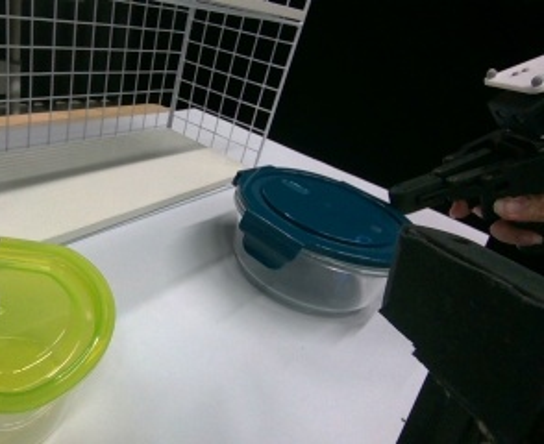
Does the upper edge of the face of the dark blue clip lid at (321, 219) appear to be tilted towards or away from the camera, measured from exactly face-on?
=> away
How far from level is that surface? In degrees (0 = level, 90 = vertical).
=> 1°
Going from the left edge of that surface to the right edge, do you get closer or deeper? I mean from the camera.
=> deeper
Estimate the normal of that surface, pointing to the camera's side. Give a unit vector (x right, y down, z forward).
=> (0.32, -0.83, -0.46)
